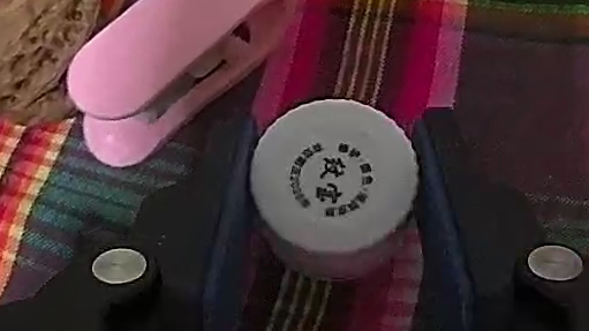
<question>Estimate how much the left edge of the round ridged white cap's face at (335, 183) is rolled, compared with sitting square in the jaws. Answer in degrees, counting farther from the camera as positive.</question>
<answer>3</answer>
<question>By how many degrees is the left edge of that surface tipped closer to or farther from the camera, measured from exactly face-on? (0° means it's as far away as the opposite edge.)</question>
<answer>2 degrees farther</answer>
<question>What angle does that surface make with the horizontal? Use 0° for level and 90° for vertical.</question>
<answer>7 degrees</answer>
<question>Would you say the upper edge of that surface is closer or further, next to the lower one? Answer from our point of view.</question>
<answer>further</answer>
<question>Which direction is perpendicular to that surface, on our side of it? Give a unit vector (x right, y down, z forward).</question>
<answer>x=-0.09, y=-0.27, z=-0.96</answer>
